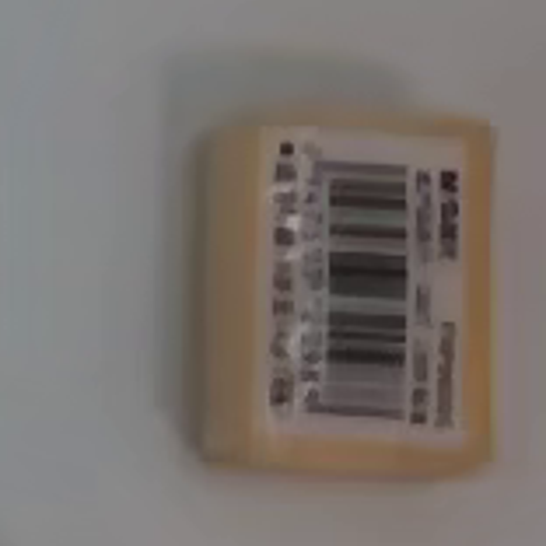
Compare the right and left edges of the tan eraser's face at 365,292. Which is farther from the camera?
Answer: Right.
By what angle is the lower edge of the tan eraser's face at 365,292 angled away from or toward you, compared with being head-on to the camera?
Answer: 7° toward.
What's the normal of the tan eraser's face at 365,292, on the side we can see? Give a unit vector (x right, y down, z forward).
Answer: x=0.33, y=-0.13, z=-0.94
